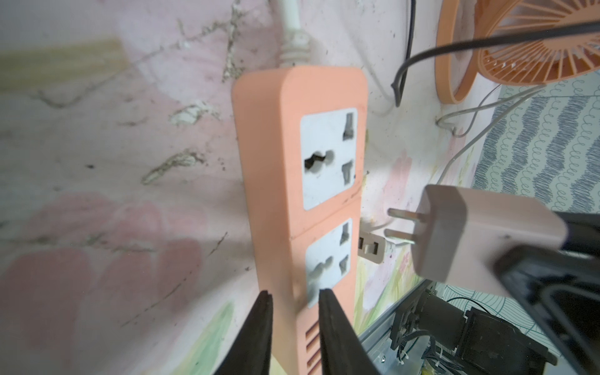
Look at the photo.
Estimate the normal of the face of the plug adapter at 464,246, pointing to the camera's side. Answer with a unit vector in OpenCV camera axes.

[-0.36, 0.42, -0.83]

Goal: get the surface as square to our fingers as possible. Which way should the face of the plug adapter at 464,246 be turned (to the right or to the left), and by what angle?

Turn it 22 degrees to the right.

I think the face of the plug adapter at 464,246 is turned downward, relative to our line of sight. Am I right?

Yes.

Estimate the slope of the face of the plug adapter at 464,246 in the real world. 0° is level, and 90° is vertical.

64 degrees.

